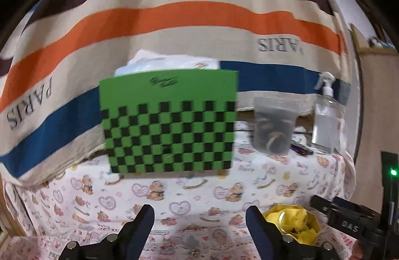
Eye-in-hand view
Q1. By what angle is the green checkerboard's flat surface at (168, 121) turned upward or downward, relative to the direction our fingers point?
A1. 11 degrees down

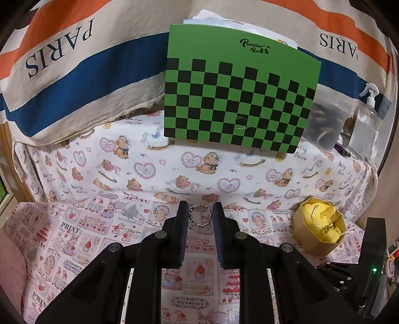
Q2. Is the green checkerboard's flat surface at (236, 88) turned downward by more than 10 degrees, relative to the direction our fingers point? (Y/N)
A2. Y

